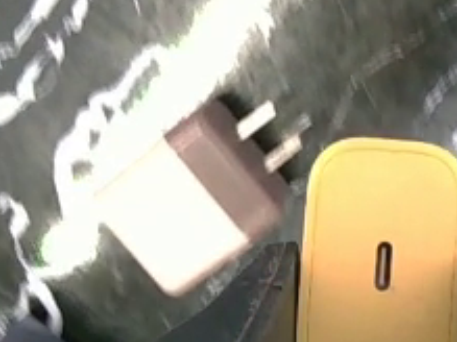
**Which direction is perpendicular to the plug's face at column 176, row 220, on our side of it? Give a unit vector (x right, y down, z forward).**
(-0.24, 0.29, -0.93)

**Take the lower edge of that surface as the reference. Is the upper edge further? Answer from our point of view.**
no

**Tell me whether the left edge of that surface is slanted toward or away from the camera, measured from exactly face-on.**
away

